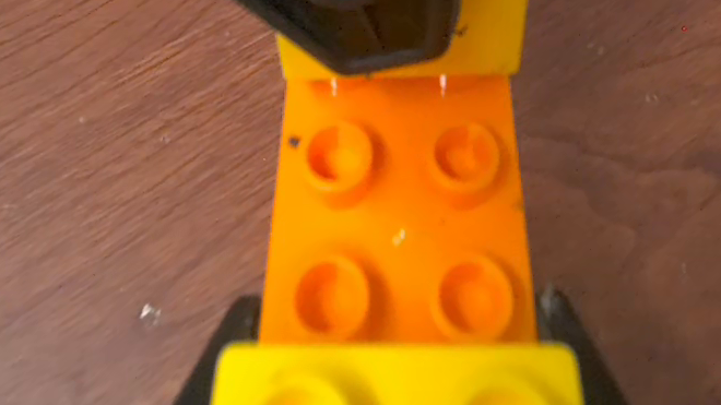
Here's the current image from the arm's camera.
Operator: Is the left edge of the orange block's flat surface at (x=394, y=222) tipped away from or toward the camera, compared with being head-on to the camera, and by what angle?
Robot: 0 degrees.
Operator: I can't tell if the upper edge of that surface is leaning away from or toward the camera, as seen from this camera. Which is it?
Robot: Away.
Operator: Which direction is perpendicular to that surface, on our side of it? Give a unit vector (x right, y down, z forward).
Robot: [-0.05, -0.38, -0.93]
